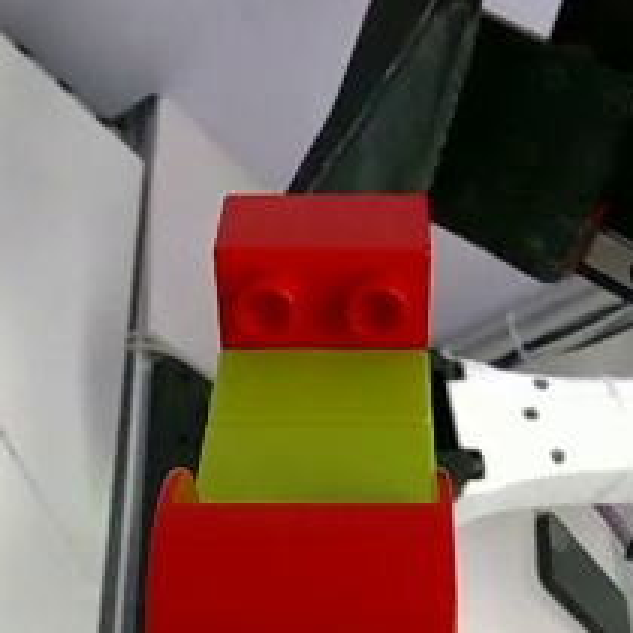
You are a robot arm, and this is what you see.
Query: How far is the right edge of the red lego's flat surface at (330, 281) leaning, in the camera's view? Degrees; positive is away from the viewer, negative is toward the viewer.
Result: -3
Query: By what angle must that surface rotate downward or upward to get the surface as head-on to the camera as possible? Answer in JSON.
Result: {"turn": "up", "degrees": 6}
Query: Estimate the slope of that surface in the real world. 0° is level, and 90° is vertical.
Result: 71°
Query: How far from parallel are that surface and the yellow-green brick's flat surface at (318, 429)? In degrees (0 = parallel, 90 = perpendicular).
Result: 66°
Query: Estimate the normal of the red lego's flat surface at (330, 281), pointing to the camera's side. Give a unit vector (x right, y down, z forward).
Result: x=-0.06, y=0.13, z=-0.99
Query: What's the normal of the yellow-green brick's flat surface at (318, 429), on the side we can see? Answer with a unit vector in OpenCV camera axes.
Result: x=0.00, y=-0.85, z=-0.52
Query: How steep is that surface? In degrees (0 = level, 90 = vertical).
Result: 54°
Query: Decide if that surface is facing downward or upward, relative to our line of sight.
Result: Up
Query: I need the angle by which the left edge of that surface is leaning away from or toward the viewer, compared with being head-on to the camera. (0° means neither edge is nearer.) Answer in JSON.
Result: {"direction": "none", "degrees": 0}
